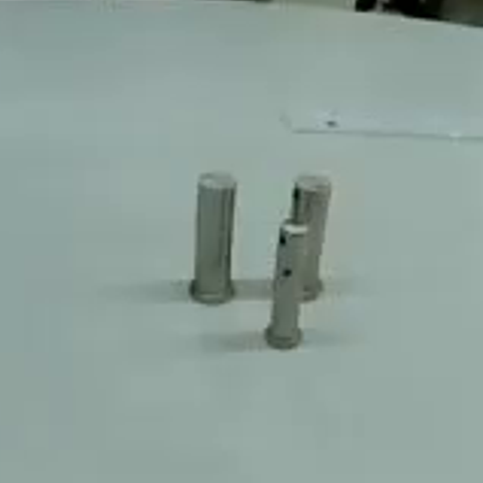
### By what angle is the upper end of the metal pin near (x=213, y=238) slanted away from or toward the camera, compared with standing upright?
away by 1 degree

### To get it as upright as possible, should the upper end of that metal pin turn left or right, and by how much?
turn it left by 2 degrees

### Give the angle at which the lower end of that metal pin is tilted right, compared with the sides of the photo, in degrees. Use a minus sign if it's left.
-3

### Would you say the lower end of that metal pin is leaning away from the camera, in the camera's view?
yep

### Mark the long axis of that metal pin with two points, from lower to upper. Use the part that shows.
(x=211, y=302) and (x=218, y=174)

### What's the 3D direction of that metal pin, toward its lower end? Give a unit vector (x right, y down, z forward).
x=-0.07, y=0.85, z=0.53

